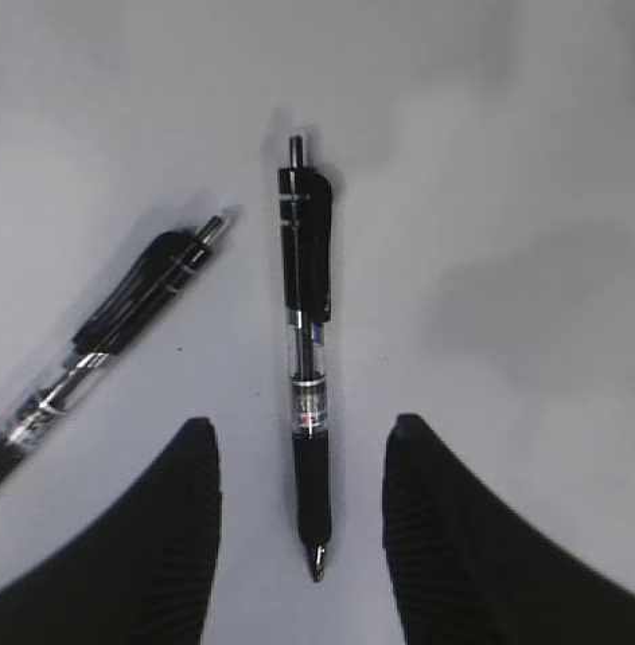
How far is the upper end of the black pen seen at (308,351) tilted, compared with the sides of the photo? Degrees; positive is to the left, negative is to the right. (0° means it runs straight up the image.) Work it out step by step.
Ends: upper (303,136); lower (313,581)
Result: 1

